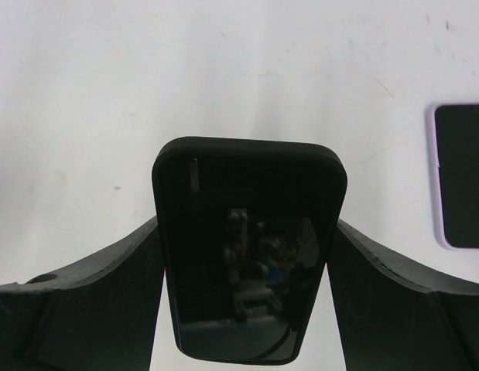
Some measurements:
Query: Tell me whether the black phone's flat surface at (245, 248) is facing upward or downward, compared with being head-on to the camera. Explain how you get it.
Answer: Normal (right, down, forward): x=-0.04, y=0.53, z=-0.85
Result: Downward.
